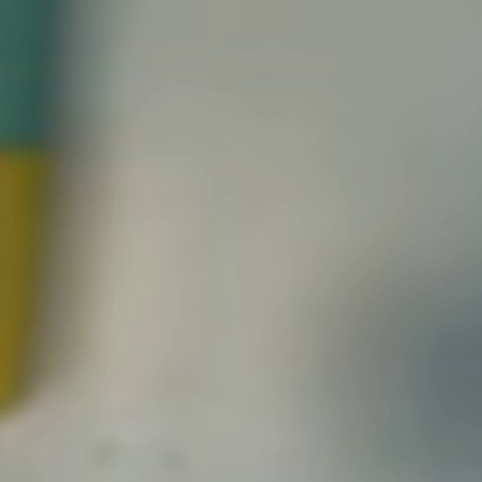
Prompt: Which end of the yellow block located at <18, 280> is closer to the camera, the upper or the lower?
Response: upper

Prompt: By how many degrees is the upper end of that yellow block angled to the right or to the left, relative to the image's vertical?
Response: 3 degrees right

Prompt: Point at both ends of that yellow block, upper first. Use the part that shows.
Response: <25, 151> and <11, 408>

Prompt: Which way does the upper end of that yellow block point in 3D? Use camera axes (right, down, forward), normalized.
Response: x=0.11, y=-0.97, z=-0.19

